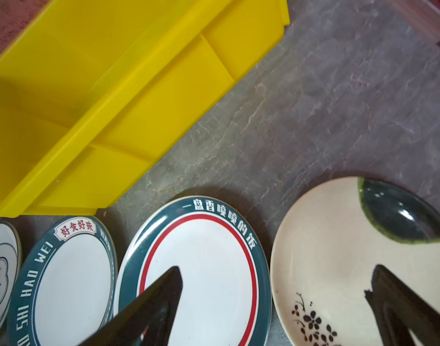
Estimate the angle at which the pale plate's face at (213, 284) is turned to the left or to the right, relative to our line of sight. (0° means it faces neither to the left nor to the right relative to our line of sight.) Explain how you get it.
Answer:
Normal (right, down, forward): x=-0.56, y=-0.21, z=-0.80
Result: 36° left
